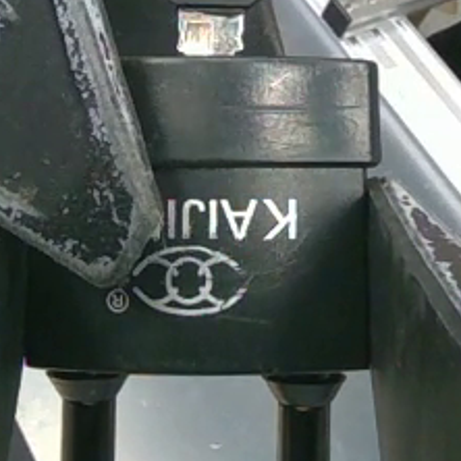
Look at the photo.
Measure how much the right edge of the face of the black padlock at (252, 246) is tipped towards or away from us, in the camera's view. away by 1 deg
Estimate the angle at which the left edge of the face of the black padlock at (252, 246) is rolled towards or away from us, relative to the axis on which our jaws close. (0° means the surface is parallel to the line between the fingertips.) 0 deg
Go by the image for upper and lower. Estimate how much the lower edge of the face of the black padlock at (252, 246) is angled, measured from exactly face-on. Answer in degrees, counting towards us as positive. -7
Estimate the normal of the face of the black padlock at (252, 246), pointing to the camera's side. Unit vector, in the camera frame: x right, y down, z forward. x=0.00, y=0.10, z=-0.99
